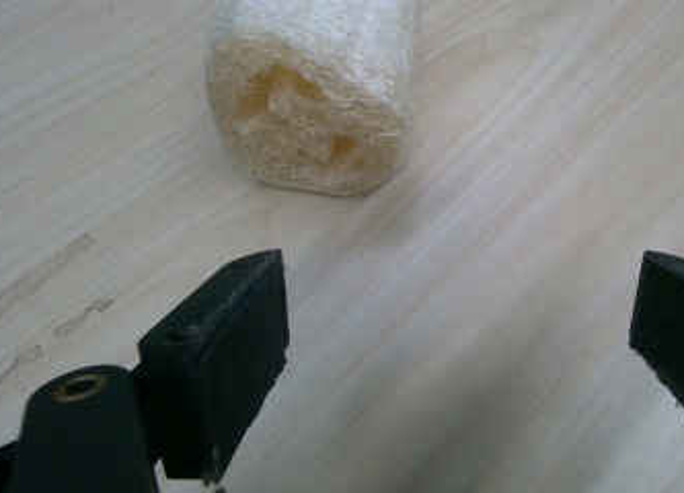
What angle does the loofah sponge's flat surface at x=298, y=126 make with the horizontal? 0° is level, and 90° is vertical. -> 87°
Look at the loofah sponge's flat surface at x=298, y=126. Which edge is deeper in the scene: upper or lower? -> The lower edge
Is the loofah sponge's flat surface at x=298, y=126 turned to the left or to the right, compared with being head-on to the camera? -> To the left
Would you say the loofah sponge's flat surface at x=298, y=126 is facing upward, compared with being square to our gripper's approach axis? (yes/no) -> No
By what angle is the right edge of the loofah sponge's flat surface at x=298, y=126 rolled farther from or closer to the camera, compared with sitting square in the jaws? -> 8° closer to the camera
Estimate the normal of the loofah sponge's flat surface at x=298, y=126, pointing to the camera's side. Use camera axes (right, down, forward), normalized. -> x=-0.22, y=0.87, z=-0.43
